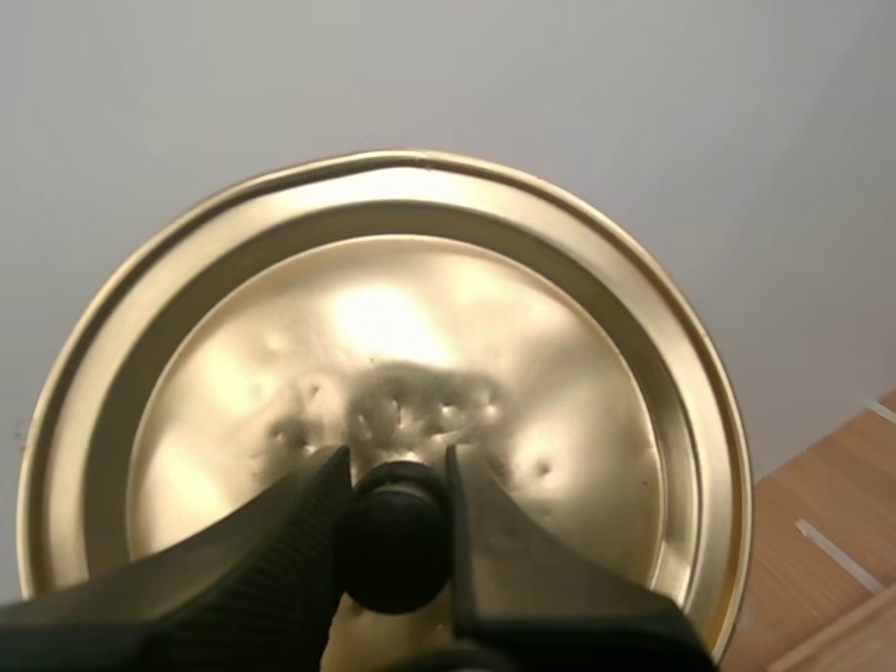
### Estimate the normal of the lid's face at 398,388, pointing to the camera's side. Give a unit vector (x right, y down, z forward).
[0.02, -0.05, -1.00]

